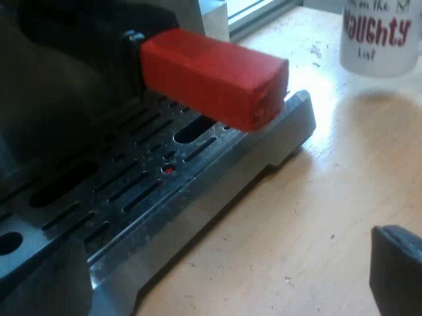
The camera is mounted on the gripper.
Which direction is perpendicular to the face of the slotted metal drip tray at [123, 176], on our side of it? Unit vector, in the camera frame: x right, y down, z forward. x=-0.07, y=-0.76, z=-0.64
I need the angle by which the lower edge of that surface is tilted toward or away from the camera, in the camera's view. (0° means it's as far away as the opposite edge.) Toward by 49 degrees
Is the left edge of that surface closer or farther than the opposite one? Farther
